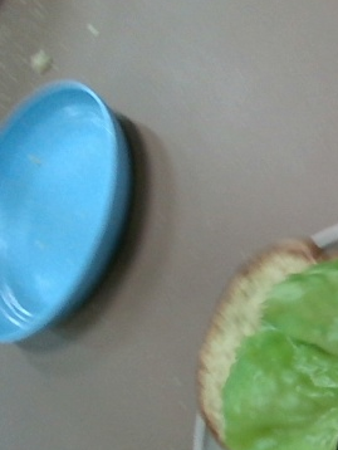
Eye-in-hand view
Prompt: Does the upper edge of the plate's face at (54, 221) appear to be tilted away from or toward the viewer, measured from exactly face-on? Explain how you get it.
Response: Normal (right, down, forward): (-0.78, -0.25, -0.58)
Result: Away.

